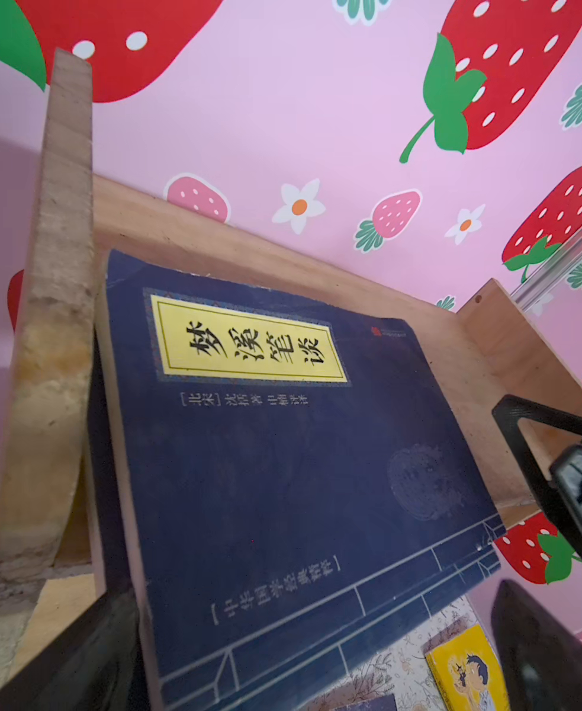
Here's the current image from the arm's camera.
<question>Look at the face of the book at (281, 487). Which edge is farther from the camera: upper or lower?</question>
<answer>the upper edge</answer>
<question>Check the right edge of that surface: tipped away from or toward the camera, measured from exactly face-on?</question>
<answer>away from the camera</answer>
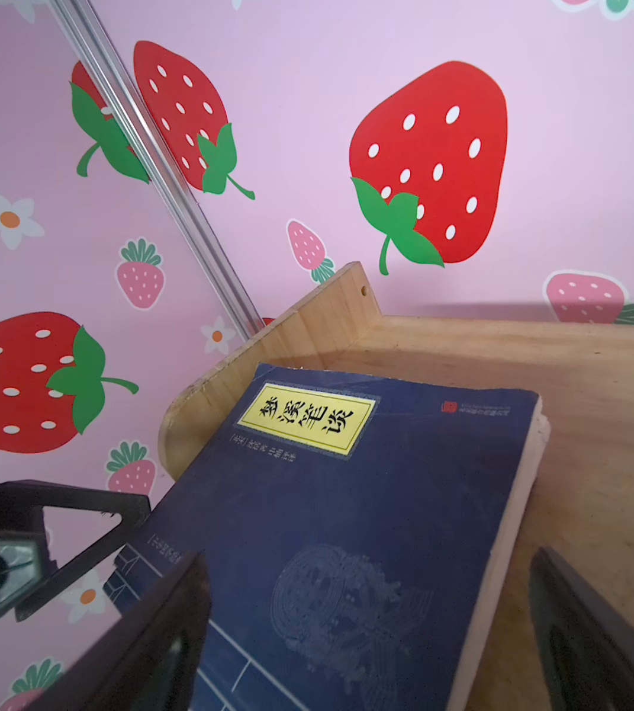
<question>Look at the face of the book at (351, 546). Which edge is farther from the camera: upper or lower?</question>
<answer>the upper edge</answer>
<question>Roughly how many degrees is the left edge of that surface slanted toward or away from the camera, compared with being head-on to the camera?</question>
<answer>29° away from the camera</answer>
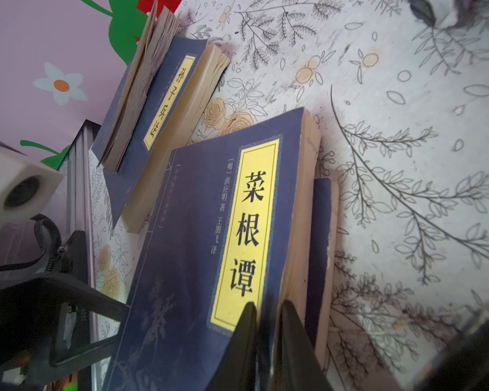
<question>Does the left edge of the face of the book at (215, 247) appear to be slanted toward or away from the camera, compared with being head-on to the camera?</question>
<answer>away from the camera</answer>
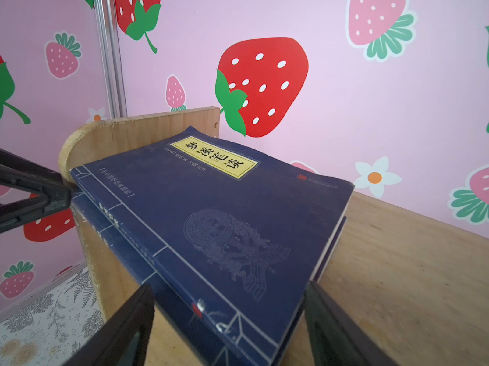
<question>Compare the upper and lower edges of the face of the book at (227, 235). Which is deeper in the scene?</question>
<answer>the upper edge</answer>
